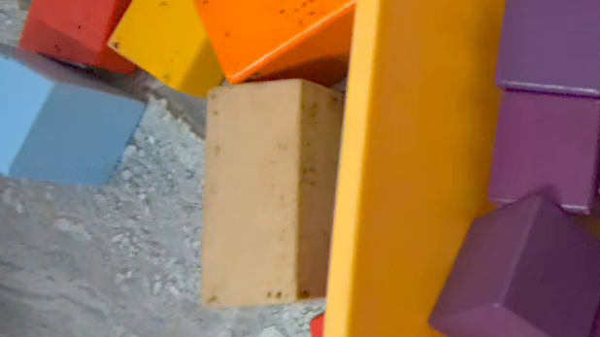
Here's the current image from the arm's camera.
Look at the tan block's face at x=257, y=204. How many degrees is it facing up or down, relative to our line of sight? up by 6°
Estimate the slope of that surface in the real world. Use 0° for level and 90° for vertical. 0°
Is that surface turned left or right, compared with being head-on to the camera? left
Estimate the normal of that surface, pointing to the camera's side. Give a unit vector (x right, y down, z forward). [-0.60, -0.12, -0.79]
